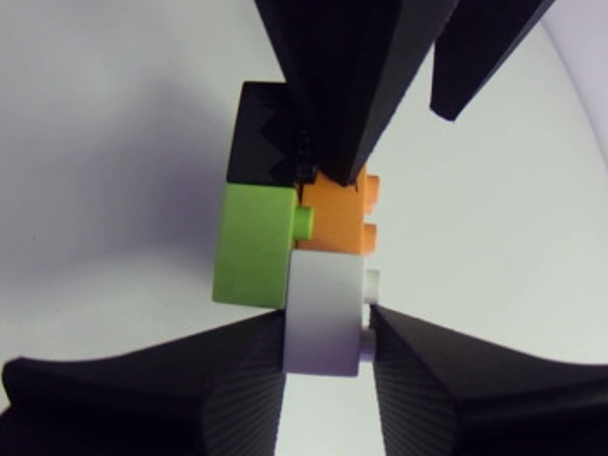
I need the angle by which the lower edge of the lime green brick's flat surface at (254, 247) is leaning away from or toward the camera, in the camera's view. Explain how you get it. Normal (right, down, forward): x=-0.02, y=-0.11, z=-0.99
Result: Toward by 3°
